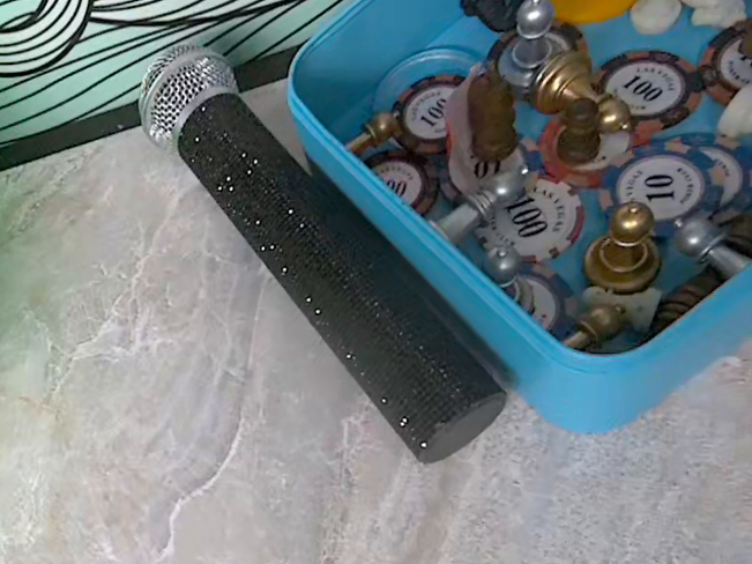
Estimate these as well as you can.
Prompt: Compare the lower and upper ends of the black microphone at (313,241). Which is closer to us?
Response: The lower end

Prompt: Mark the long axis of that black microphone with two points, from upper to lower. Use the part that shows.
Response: (152,62) and (483,432)

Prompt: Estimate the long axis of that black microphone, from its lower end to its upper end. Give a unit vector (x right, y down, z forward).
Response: x=-0.63, y=-0.68, z=0.38

